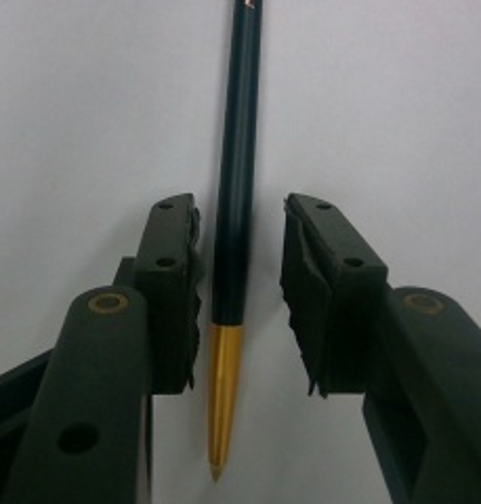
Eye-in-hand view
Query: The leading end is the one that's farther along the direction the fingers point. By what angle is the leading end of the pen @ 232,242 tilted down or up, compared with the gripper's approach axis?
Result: up by 74°
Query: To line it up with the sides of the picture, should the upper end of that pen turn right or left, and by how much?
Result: turn it left by 4°
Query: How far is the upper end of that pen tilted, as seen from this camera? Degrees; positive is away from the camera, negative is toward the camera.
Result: -2
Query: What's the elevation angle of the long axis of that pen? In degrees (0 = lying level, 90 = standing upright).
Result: 2°
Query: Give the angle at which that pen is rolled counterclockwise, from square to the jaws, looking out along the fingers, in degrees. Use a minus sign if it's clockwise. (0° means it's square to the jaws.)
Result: -4
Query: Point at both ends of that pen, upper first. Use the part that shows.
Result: 249,0 and 216,479
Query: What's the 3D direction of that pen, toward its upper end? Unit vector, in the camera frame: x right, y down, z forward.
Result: (0.07, -1.00, -0.04)
